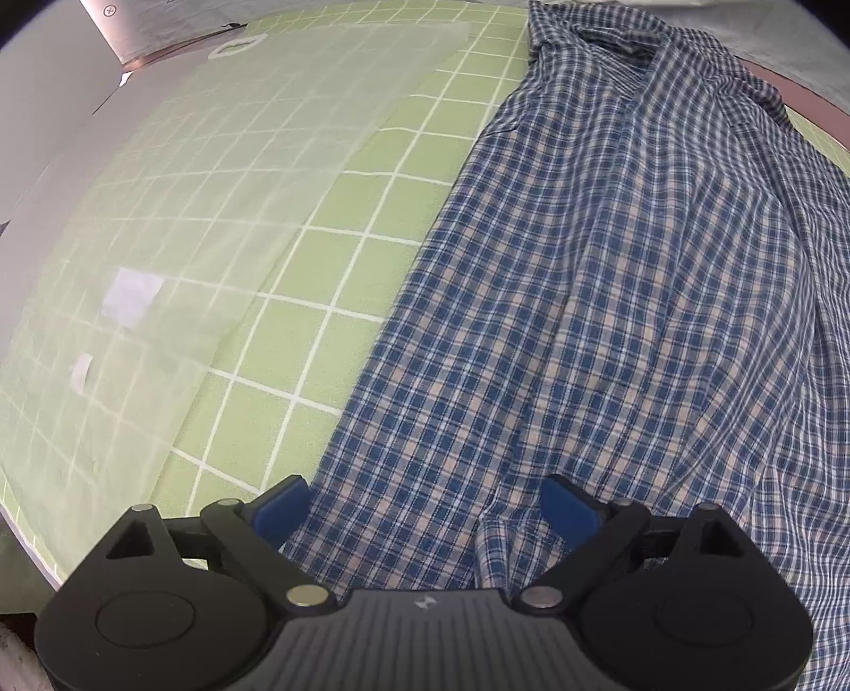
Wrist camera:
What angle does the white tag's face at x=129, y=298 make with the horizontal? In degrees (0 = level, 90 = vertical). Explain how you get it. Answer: Normal (right, down, forward): (-0.10, -0.38, -0.92)
Up: (-0.10, -0.38, -0.92)
Result: 0°
